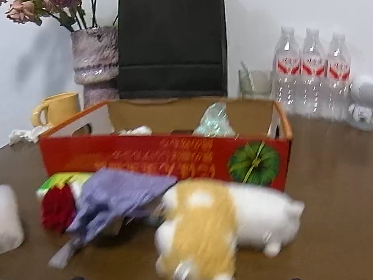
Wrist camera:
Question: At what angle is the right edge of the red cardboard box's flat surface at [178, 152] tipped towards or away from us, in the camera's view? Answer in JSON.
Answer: {"direction": "towards", "degrees": 14}

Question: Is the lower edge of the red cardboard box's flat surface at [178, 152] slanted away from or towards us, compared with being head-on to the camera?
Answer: away

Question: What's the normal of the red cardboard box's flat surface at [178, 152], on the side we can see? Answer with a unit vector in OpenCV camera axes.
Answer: (-0.20, 0.35, -0.92)

